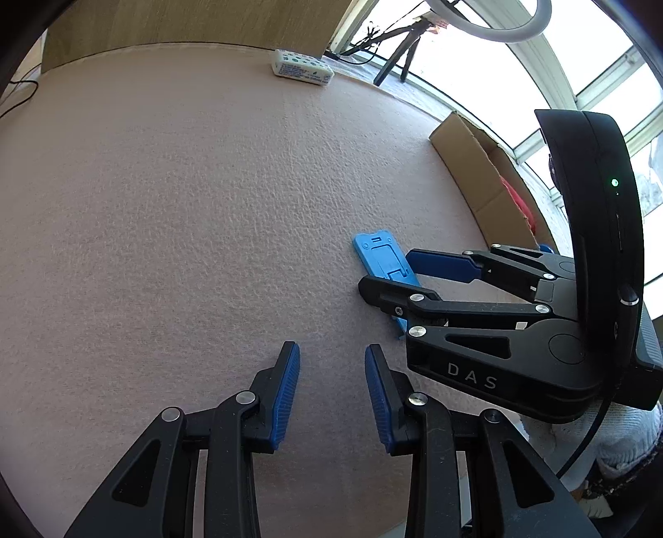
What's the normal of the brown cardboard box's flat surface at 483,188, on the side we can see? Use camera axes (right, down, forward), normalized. (-0.87, 0.10, -0.48)
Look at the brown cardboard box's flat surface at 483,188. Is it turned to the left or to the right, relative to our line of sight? Left.
